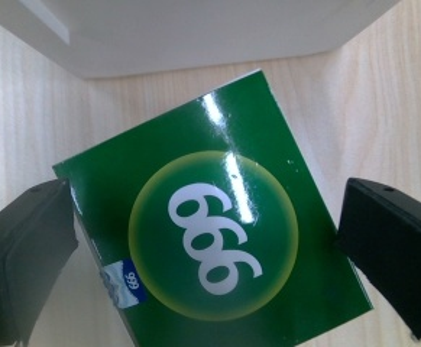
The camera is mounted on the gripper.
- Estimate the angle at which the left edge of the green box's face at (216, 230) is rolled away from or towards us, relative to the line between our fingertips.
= away by 3 degrees
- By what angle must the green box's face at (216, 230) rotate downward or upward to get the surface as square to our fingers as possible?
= turn it down by 18 degrees
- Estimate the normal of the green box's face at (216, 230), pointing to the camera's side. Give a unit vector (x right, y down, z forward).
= x=0.06, y=0.00, z=-1.00
